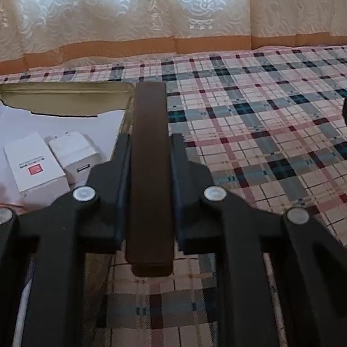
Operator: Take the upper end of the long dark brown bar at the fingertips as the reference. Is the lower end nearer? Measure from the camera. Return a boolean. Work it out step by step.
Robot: Ends: lower 148,277; upper 150,81
Axis, upper to lower (right, down, forward): x=0.05, y=0.84, z=-0.54
Result: True
